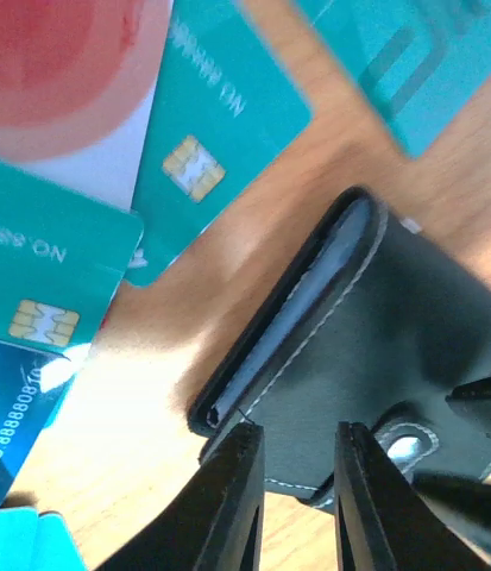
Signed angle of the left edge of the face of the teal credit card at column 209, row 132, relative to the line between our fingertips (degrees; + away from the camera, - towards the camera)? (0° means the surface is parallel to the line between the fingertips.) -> -26
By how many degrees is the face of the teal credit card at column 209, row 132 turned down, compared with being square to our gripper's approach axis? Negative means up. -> 1
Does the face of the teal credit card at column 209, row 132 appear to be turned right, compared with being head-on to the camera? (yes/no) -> yes
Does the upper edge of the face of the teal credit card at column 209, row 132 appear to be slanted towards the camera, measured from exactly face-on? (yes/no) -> yes
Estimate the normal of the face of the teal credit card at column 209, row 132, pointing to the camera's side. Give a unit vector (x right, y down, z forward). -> [0.34, 0.42, -0.84]
